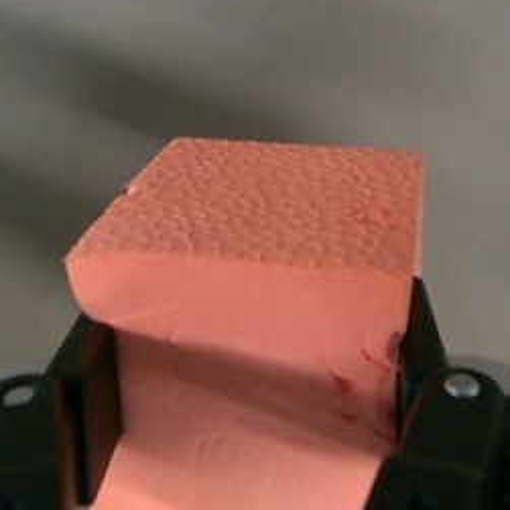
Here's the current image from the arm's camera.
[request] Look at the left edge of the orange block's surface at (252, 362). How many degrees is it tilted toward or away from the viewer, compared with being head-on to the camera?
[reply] 16° away from the viewer
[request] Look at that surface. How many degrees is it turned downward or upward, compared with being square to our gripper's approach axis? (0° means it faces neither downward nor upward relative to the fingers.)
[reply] 6° downward
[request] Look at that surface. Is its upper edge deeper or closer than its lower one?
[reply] Closer
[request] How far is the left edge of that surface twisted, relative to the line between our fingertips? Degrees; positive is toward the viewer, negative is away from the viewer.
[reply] -10
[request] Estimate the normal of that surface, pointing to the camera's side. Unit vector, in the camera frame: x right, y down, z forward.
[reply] [-0.23, 0.48, -0.85]
